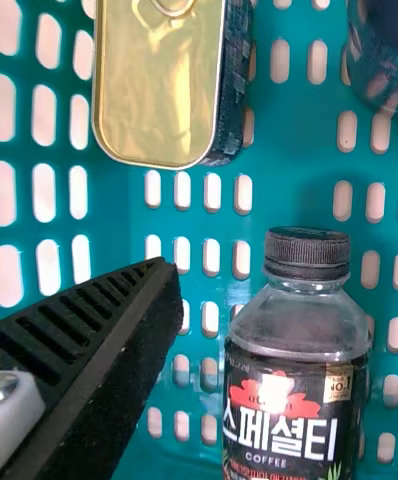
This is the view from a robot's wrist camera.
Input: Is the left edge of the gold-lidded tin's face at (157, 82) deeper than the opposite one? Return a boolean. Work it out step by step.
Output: Normal (right, down, forward): [-0.39, 0.14, -0.91]
Result: true
